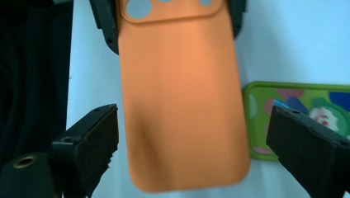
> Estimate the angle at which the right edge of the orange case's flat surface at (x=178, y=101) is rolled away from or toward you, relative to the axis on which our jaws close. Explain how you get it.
Normal (right, down, forward): x=-0.02, y=-0.13, z=-0.99
Line between the fingertips: x=1.00, y=0.01, z=0.01
Result: 2° toward
